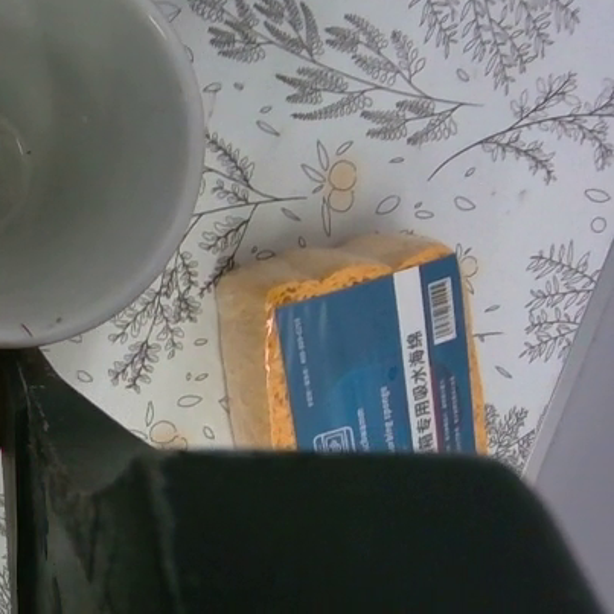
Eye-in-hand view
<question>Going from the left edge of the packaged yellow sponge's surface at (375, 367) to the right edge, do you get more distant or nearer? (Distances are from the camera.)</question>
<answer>more distant</answer>
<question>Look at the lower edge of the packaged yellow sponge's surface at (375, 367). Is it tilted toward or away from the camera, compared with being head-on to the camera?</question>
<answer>away</answer>
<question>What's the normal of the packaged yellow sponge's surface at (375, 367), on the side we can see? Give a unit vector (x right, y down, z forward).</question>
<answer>[0.54, 0.25, -0.80]</answer>
